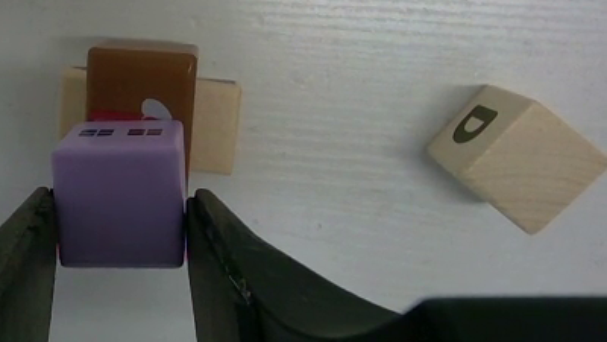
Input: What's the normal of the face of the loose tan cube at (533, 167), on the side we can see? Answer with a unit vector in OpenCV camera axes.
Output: (0.15, 0.28, -0.95)
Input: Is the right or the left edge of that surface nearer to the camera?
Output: The left edge
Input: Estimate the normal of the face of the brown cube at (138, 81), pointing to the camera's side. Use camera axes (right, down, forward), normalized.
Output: (0.18, 0.22, -0.96)
